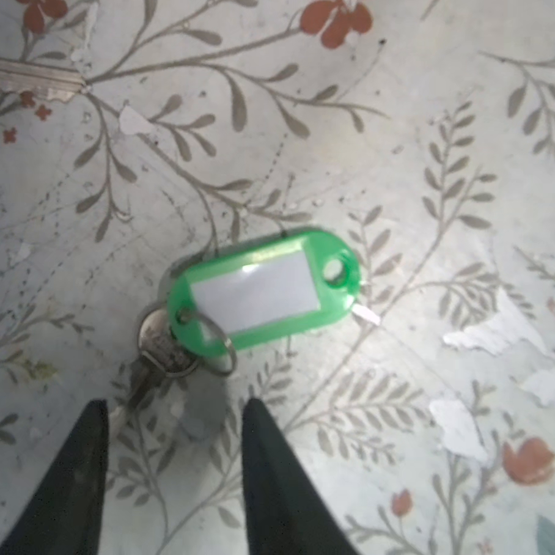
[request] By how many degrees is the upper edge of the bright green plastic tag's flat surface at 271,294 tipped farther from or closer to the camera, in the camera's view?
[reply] 16° closer to the camera
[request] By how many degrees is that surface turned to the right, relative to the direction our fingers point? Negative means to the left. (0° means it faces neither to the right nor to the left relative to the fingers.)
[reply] -4
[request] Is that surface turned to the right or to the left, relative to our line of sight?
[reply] To the right
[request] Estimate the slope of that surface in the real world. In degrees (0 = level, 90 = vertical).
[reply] 1°
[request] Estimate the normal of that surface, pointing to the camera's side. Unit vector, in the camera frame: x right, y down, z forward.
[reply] (0.18, 0.24, -0.95)
